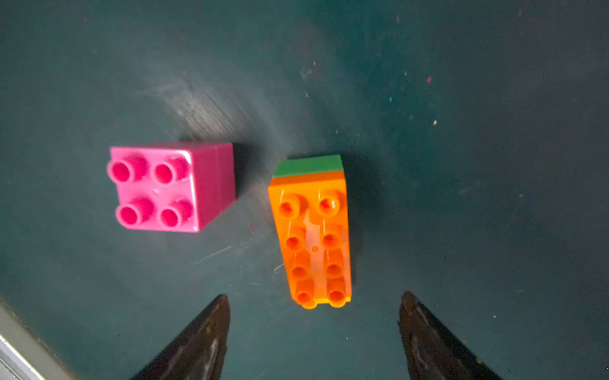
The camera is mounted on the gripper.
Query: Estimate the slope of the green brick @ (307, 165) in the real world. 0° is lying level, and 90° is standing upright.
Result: 1 deg
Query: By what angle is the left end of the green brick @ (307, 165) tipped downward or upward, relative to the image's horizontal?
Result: 6 deg downward
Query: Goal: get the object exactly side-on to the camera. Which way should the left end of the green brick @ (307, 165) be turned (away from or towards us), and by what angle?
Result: Turn it 3 deg towards us
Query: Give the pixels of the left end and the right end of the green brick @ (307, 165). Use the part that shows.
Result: (272, 169) and (342, 162)
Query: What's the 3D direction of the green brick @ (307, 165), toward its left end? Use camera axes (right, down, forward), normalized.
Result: x=-0.99, y=0.09, z=0.07
